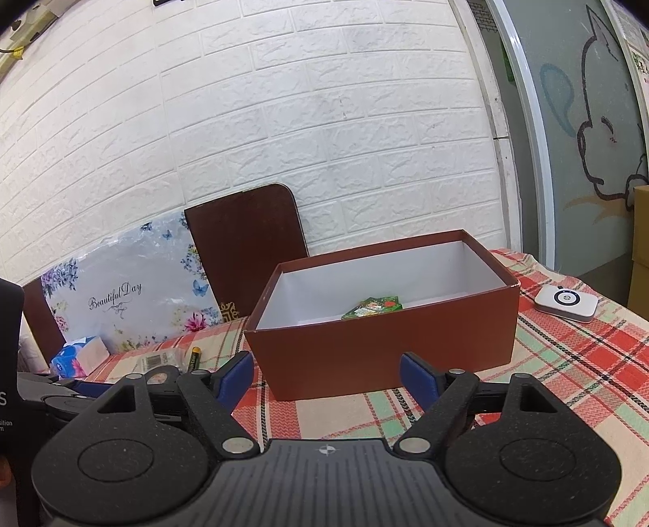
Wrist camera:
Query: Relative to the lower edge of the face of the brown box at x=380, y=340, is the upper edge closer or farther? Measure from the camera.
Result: closer
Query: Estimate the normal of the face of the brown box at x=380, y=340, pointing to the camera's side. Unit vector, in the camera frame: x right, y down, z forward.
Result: (-0.08, 0.42, -0.90)
